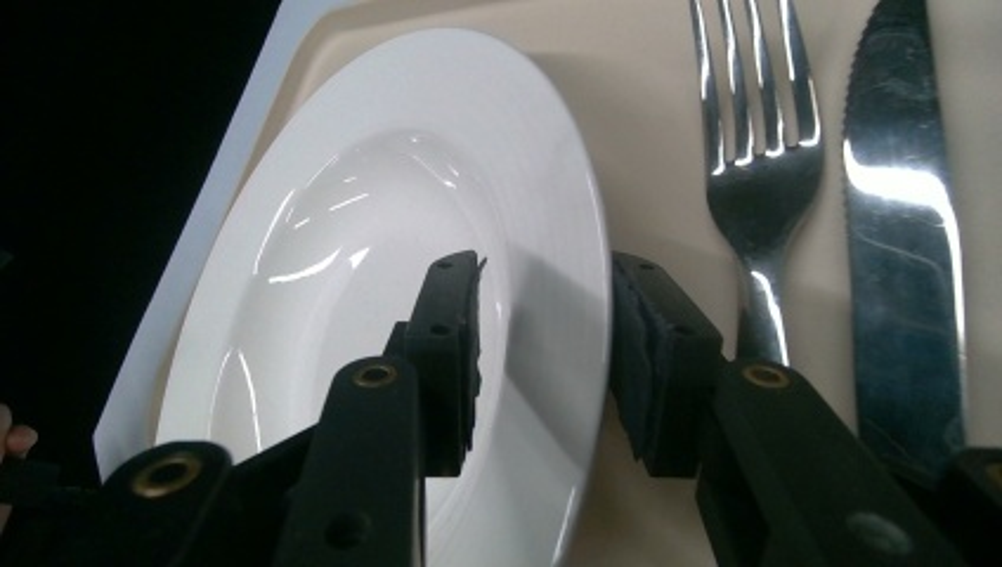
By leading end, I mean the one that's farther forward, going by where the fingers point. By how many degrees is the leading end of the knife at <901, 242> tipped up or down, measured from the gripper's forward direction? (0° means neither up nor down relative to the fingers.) up by 57 degrees
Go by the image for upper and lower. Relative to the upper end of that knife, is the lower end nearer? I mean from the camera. yes
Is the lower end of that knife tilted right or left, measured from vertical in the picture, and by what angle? right by 4 degrees
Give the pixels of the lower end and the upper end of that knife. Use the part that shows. <919, 481> and <884, 0>
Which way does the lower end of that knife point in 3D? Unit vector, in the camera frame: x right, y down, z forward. (-0.13, 0.96, -0.25)
